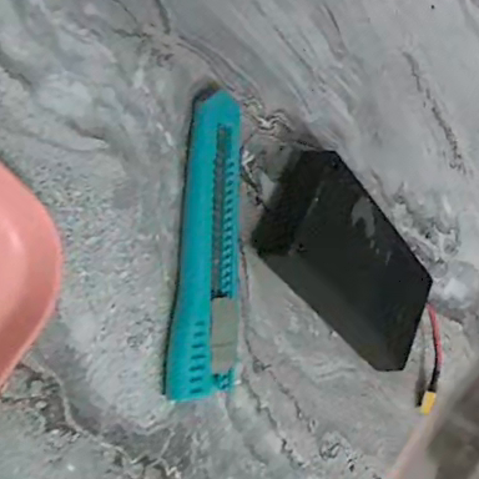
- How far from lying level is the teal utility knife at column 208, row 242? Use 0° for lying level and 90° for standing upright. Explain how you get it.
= Ends: upper column 217, row 89; lower column 199, row 399
Axis, lower to upper (right, down, forward): (0.03, -1.00, 0.06)
Up: (0.80, 0.03, -0.60)
Result: 2 degrees
